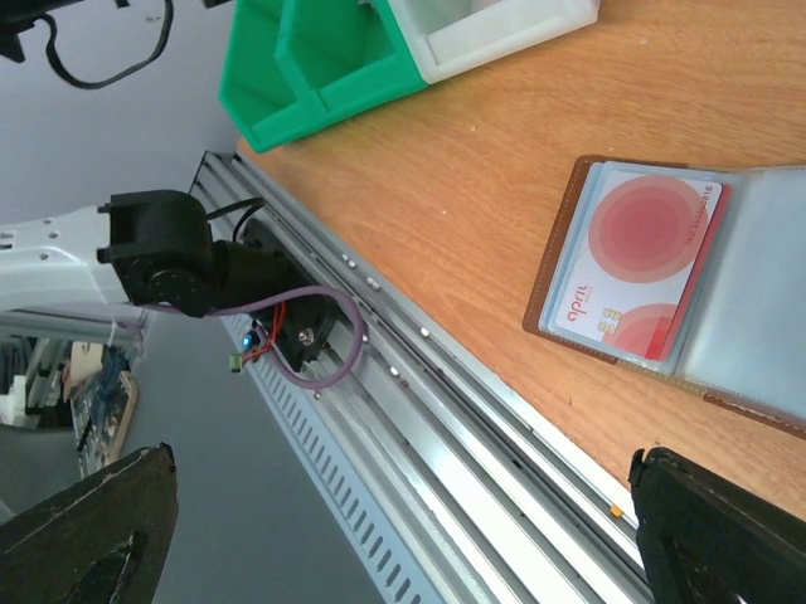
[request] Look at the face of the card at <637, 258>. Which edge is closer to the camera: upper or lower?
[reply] lower
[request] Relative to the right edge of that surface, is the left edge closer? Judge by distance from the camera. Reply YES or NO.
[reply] NO
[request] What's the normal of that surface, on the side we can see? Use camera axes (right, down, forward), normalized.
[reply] x=-0.68, y=-0.15, z=-0.72
